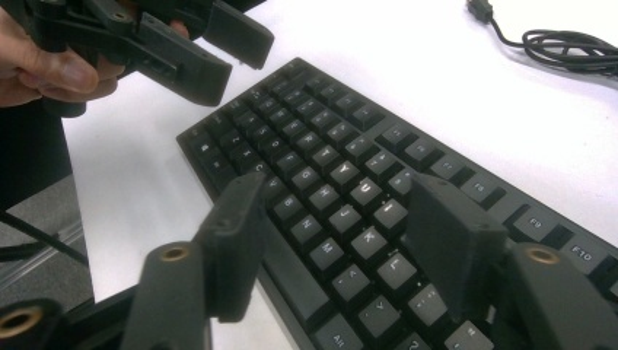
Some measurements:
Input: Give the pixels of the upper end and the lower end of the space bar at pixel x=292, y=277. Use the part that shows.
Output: x=265, y=235 and x=321, y=322
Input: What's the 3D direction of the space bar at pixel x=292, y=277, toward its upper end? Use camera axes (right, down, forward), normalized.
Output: x=-0.53, y=-0.54, z=0.65
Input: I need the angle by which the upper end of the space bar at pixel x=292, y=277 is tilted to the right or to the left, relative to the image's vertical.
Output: 33 deg left
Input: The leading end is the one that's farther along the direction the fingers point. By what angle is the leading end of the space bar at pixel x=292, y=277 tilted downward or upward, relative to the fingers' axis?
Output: 22 deg up
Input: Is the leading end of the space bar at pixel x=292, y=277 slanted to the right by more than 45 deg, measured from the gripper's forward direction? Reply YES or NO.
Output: NO
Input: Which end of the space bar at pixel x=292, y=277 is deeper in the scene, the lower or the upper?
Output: Upper
